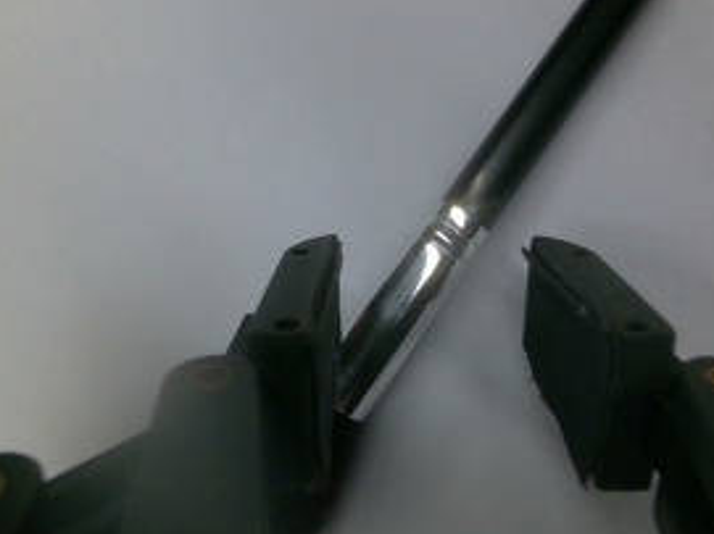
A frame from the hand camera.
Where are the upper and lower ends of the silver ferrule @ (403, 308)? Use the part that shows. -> (466, 210) and (338, 408)
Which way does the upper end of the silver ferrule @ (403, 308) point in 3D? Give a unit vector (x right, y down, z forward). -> [0.55, -0.83, 0.02]
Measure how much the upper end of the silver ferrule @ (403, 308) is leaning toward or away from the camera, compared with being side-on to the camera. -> 0°
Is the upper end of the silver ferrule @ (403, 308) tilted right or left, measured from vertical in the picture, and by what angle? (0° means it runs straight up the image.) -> 33° right
